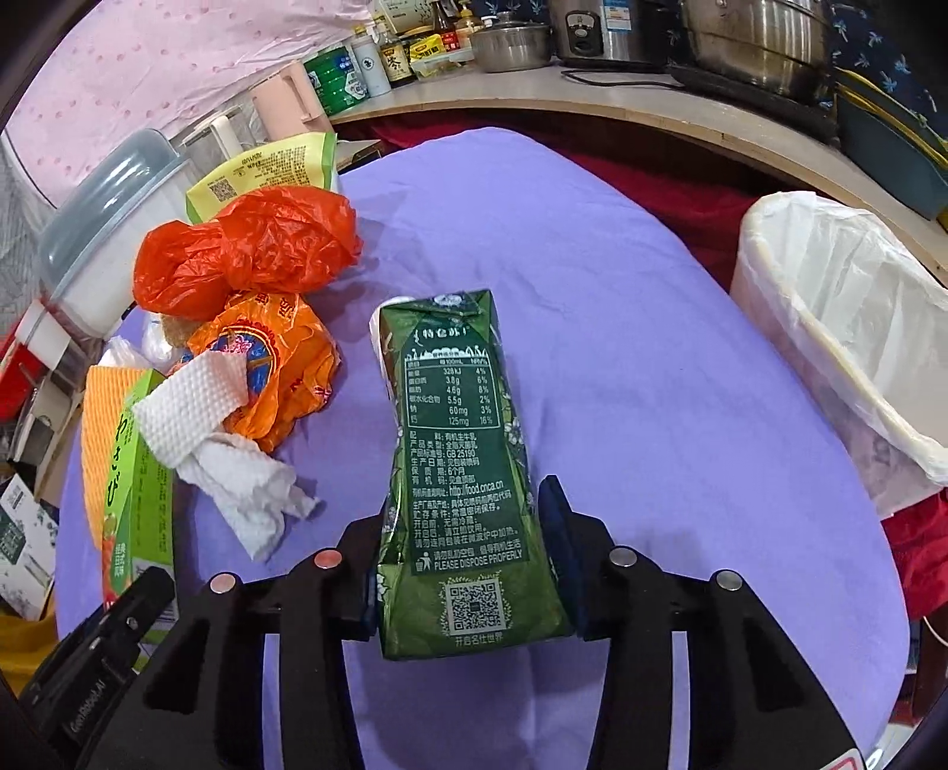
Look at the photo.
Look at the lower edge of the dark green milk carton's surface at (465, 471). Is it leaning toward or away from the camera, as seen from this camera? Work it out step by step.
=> Normal (right, down, forward): x=0.09, y=-0.55, z=-0.83
Result: toward the camera
